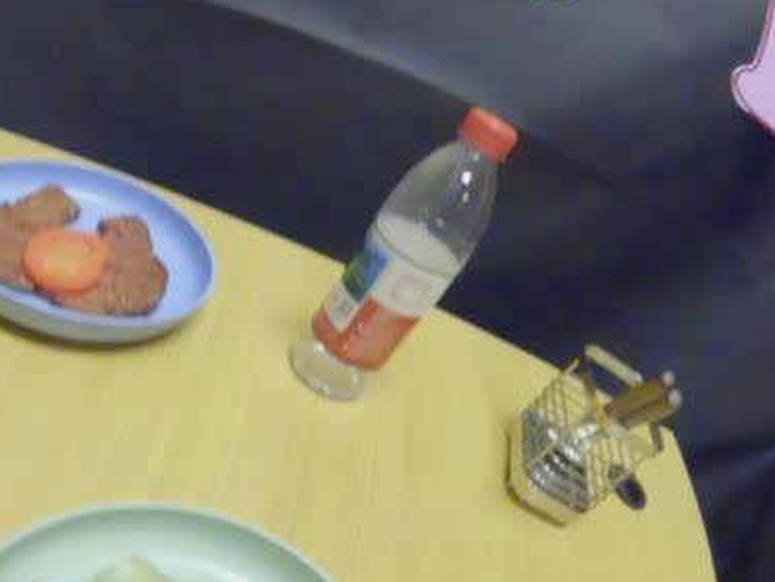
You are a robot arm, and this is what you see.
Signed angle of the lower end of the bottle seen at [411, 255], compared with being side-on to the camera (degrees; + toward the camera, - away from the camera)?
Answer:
-16
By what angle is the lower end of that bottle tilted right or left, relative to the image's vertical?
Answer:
left by 34°
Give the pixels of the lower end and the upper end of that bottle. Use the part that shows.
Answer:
[311, 390] and [496, 116]
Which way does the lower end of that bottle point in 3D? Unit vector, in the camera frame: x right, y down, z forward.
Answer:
x=-0.53, y=0.79, z=0.32
